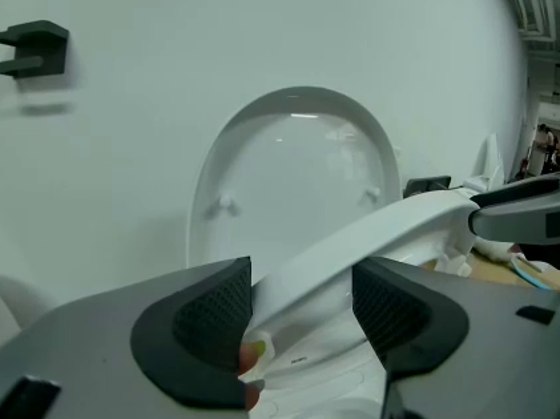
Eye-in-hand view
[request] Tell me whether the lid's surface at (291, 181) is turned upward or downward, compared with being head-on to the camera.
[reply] downward
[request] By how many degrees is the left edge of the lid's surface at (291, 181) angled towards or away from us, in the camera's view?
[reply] 20 degrees towards us
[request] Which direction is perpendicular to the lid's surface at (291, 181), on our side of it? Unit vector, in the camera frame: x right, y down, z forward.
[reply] (0.29, 0.31, -0.91)
